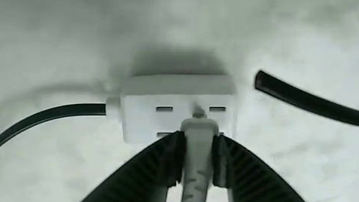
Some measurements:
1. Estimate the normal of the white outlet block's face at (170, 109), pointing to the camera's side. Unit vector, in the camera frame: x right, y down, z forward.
x=-0.04, y=0.41, z=-0.91
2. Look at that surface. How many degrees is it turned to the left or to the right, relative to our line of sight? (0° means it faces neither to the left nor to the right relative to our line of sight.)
Left by 4 deg.
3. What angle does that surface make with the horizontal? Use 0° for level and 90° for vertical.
1 deg.
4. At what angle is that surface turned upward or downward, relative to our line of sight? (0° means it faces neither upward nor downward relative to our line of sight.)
Down by 26 deg.
